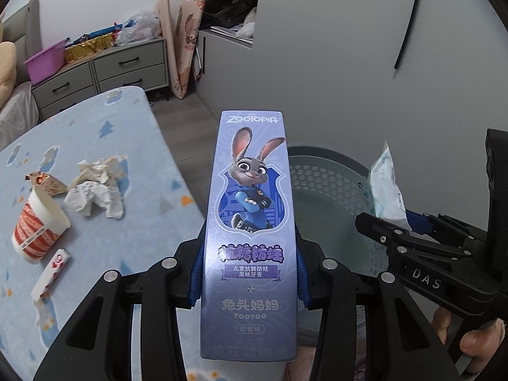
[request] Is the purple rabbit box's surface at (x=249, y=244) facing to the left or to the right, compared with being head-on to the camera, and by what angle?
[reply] 2° right
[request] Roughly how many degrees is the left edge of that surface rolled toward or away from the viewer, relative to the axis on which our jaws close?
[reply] 0°
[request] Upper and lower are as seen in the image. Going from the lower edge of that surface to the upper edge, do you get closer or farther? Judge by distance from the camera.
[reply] farther
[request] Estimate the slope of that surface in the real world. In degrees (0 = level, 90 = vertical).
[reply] 12°
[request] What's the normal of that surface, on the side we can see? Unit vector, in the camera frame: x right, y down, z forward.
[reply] (0.05, -0.46, -0.89)
